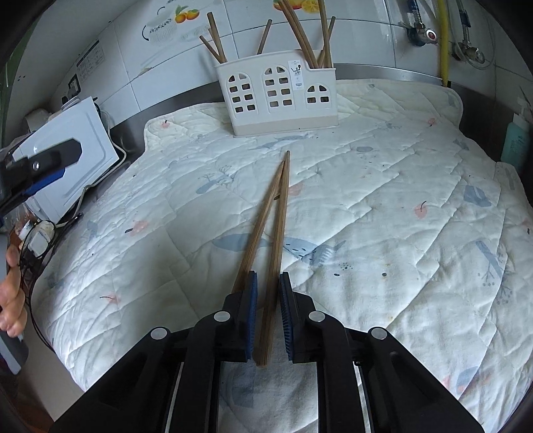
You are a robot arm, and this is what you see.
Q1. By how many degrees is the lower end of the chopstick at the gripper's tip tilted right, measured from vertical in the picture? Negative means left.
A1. -7

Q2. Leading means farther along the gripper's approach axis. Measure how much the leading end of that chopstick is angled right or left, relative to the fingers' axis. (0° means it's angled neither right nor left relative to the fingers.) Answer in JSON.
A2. {"direction": "right", "degrees": 9}

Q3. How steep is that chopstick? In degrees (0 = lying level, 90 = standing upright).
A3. 0°

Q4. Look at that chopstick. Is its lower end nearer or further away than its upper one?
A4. nearer

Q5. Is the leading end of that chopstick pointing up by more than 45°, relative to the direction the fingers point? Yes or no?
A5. no

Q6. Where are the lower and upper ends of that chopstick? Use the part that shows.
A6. (261, 366) and (287, 151)

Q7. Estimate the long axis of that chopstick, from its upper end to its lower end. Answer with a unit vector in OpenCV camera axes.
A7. [-0.13, 0.67, -0.73]

